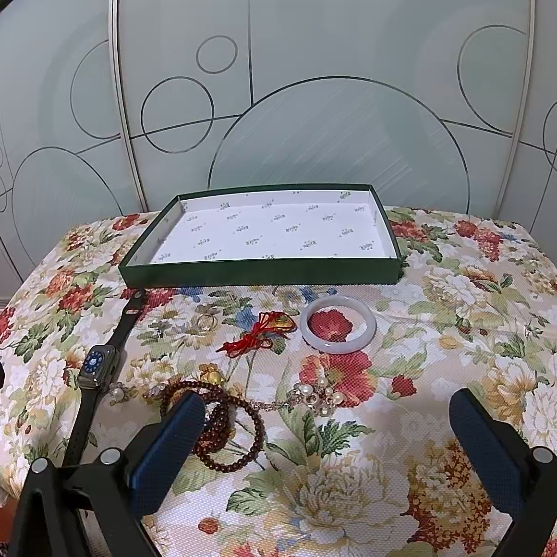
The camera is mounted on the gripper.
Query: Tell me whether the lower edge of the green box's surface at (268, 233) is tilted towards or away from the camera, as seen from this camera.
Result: towards
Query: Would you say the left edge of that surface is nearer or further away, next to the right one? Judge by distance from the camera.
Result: further away
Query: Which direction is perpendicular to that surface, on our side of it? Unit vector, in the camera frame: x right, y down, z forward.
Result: (-0.10, -0.77, -0.63)
